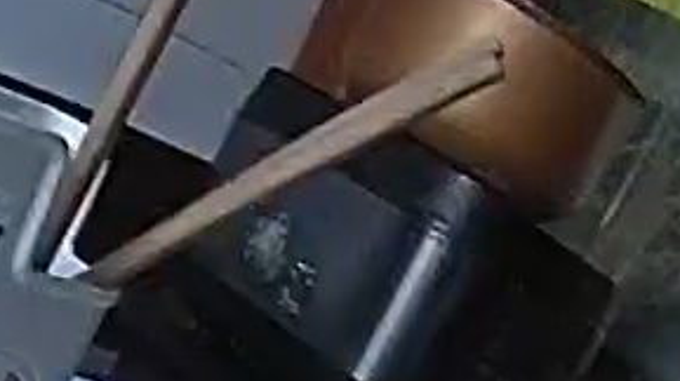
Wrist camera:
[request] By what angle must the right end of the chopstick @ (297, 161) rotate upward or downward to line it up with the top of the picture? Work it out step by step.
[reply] Ends: right (503, 49); left (91, 282)
Result: Turn it down by 30°.
